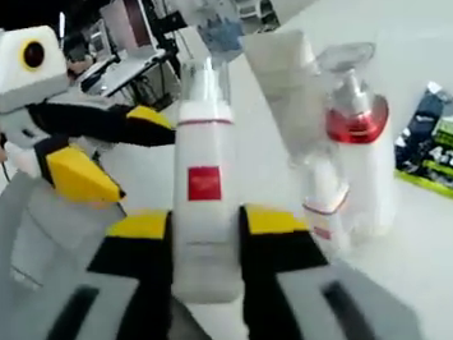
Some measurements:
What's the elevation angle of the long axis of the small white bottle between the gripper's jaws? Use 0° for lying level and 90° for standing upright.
33°
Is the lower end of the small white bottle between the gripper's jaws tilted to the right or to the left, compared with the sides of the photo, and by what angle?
0°
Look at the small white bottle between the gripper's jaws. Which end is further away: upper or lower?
Upper
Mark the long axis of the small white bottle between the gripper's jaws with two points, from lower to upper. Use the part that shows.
column 205, row 302 and column 207, row 58
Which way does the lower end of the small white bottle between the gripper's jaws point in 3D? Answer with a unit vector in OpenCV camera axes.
x=0.02, y=0.97, z=-0.25
